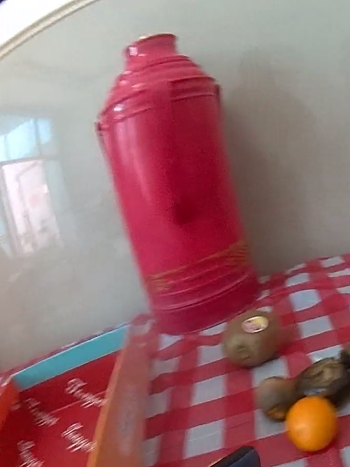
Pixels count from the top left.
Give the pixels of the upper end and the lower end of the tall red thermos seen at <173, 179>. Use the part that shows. <153, 34> and <213, 325>
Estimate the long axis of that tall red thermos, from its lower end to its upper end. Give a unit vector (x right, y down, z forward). [-0.29, -0.95, -0.14]
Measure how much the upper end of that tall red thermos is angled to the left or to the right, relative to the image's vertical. Left by 12°.
